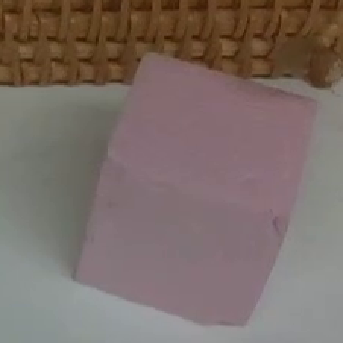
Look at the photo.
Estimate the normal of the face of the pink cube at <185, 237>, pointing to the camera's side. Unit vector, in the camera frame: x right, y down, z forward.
[-0.18, 0.66, -0.73]

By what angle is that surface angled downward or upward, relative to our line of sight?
45° downward

